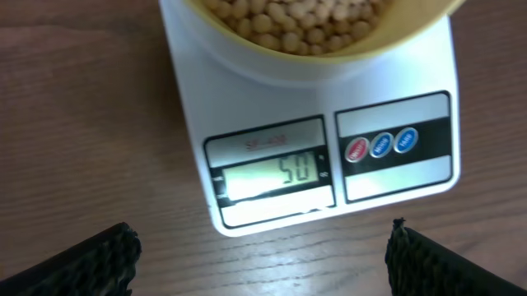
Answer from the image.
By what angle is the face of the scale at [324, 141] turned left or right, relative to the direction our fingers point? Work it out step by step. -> Normal (right, down, forward): x=0.07, y=0.19, z=-0.98
Fingers: x=0.01, y=-0.44, z=0.90
Result: right by 5 deg
